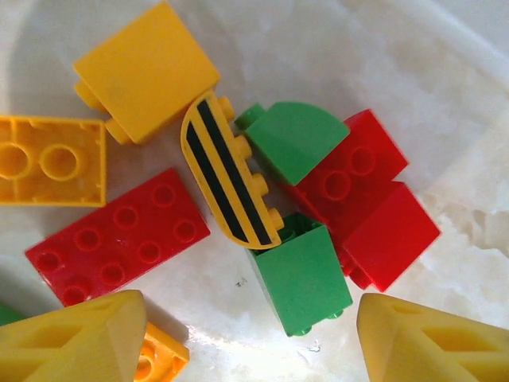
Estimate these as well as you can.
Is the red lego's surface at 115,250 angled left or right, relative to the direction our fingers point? Right.
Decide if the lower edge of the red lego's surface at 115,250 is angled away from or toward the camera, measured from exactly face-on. Away from the camera.
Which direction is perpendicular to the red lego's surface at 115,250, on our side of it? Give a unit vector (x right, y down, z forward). x=0.22, y=0.09, z=-0.97
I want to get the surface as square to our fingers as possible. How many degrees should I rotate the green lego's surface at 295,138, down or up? Turn it 19 degrees down.
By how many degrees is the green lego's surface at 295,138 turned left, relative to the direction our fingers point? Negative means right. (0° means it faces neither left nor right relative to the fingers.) -13
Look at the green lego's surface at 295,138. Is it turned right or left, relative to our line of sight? Right.
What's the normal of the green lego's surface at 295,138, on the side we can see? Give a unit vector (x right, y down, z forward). x=0.22, y=0.11, z=-0.97
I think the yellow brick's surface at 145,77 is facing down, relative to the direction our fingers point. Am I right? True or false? False.
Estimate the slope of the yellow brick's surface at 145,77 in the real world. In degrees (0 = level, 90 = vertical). 0 degrees.
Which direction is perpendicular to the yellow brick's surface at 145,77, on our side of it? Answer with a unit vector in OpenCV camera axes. x=0.22, y=0.11, z=-0.97
